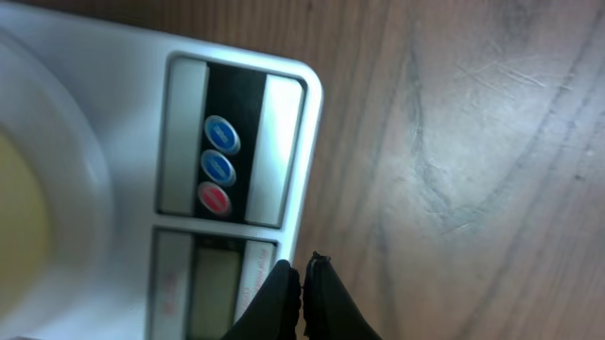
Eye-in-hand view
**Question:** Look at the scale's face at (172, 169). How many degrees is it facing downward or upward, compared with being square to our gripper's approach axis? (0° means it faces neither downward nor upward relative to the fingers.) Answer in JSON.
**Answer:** {"direction": "up", "degrees": 13}

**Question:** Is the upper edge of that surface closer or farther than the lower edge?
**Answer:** closer

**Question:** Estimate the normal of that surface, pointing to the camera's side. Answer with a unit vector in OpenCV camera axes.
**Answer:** x=0.08, y=0.23, z=-0.97

